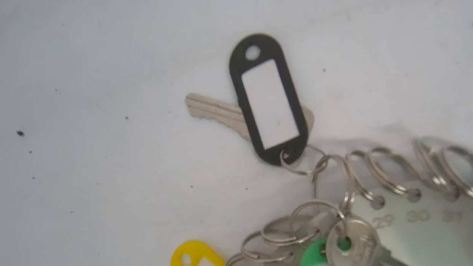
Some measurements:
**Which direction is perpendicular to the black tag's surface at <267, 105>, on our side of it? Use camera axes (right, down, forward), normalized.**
[-0.24, -0.23, -0.94]

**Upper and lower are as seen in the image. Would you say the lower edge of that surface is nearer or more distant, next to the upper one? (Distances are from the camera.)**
Nearer.

